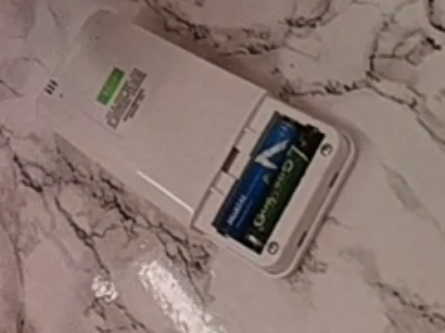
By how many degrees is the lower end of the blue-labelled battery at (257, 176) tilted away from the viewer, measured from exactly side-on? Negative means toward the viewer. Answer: -3
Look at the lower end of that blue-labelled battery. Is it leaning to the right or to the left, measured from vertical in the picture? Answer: Left
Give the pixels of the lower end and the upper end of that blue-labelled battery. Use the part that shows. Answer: (226, 234) and (289, 119)
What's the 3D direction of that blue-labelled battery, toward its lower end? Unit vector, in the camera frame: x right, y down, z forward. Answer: (-0.50, 0.86, -0.05)
